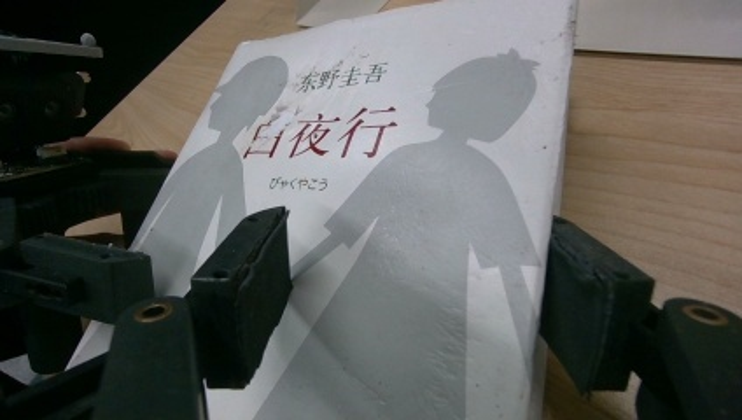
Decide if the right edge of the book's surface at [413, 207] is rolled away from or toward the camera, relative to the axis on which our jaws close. Toward.
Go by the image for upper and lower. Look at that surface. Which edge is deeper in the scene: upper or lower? Upper.
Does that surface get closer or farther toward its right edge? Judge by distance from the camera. Closer.
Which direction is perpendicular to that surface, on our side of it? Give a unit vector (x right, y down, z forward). (-0.42, -0.46, -0.78)
